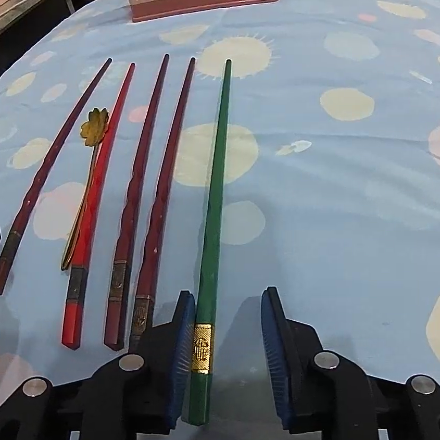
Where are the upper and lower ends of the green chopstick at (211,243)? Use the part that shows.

(229,59) and (197,425)

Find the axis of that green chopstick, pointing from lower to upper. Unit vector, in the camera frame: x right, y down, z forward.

x=0.06, y=-0.83, z=0.55

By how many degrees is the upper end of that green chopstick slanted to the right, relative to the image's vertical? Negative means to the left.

5

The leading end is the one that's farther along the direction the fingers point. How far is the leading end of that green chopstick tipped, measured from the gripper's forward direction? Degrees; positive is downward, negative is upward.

-42

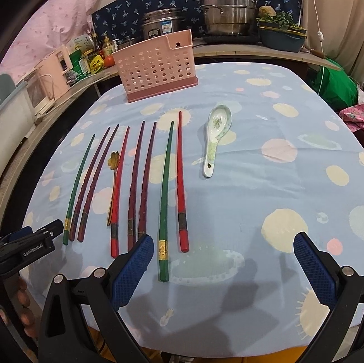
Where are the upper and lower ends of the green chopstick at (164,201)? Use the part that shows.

(172,121) and (164,281)

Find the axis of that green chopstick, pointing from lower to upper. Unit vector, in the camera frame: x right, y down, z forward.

x=0.00, y=-0.78, z=0.63

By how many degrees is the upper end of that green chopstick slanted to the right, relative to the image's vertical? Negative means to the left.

3

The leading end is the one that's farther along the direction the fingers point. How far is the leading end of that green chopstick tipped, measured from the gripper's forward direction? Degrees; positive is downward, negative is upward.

-39

